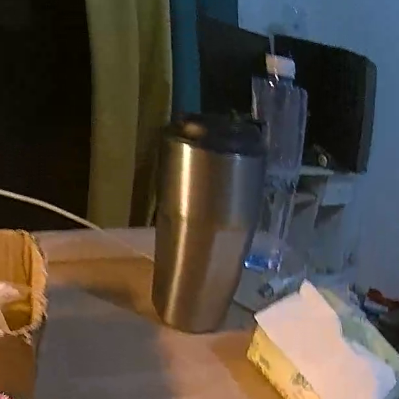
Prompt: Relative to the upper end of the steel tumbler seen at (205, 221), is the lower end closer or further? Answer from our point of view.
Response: further

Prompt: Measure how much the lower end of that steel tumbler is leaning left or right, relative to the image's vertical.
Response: left by 10°

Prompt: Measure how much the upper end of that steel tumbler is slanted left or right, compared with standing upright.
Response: 0°

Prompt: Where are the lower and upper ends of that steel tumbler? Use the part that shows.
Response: (181, 331) and (218, 109)

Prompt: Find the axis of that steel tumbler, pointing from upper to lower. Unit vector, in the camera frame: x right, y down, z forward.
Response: x=-0.17, y=0.92, z=0.36

